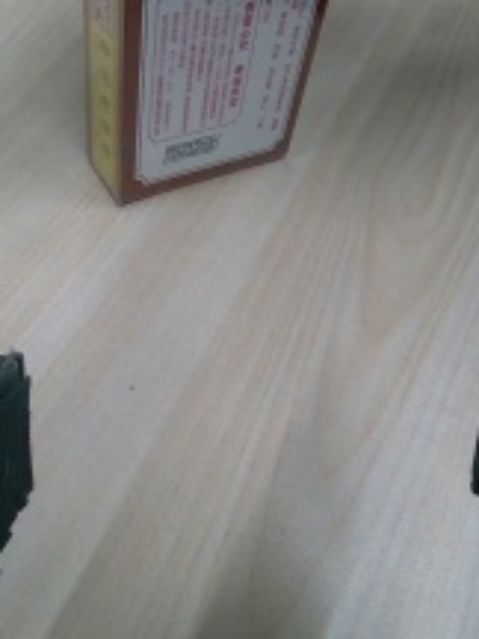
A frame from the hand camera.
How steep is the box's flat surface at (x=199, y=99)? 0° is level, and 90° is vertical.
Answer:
86 degrees
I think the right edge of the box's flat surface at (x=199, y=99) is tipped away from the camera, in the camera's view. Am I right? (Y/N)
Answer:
Y
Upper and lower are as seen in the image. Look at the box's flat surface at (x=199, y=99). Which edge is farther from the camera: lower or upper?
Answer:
the lower edge
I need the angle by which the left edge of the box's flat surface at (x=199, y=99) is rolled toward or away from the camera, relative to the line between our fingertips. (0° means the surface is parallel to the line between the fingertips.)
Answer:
toward the camera by 29 degrees
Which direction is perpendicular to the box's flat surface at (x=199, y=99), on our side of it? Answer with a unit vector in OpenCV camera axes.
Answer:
(0.51, 0.71, -0.49)
